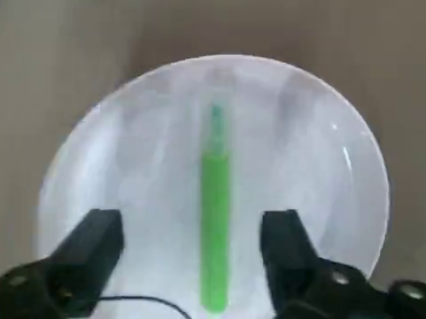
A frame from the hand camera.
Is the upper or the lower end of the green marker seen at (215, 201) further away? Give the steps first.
Ends: lower (214, 312); upper (216, 103)
Axis, upper to lower (right, down, forward): x=-0.01, y=0.94, z=0.33
Result: the lower end
